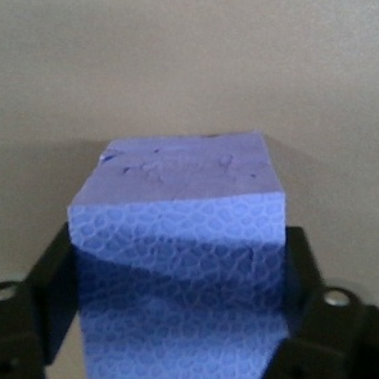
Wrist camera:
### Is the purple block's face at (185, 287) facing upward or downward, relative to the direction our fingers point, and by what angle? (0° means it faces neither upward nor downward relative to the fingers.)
2 degrees down

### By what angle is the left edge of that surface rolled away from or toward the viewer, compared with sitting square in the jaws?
2 degrees toward

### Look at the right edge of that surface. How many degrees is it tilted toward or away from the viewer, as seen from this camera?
1 degree toward

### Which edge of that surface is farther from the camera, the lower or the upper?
lower

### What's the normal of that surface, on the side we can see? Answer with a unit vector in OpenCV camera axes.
x=-0.01, y=0.33, z=-0.94

